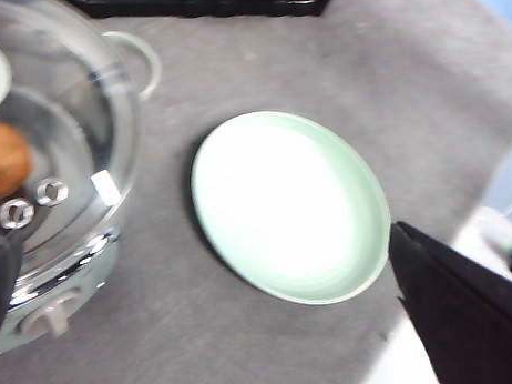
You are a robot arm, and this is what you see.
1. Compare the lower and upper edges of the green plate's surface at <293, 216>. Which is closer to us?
Lower
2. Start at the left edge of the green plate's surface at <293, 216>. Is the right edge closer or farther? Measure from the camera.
Farther
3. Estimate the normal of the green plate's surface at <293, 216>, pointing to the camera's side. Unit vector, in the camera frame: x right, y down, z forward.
x=0.34, y=-0.47, z=-0.82
